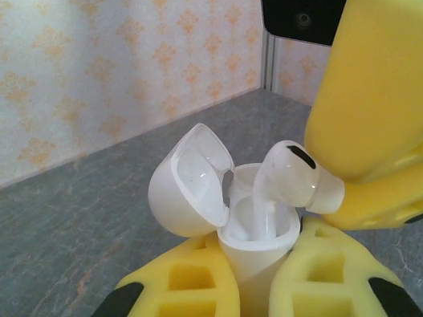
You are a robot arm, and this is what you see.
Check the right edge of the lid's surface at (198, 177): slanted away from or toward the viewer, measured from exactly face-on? Away
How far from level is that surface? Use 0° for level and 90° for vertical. 44 degrees
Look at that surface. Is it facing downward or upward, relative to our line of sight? Up
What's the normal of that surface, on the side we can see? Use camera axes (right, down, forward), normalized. x=0.67, y=-0.55, z=-0.51
